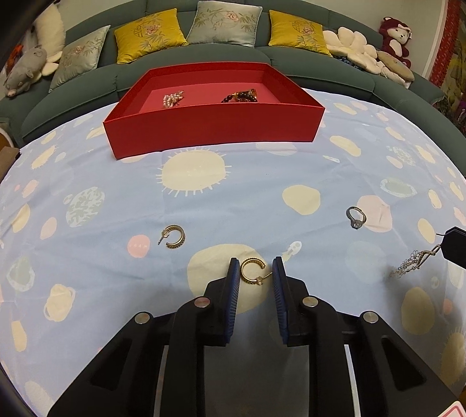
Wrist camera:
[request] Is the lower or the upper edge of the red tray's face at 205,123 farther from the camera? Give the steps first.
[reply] Normal (right, down, forward): (0.17, 0.79, -0.59)
Result: lower
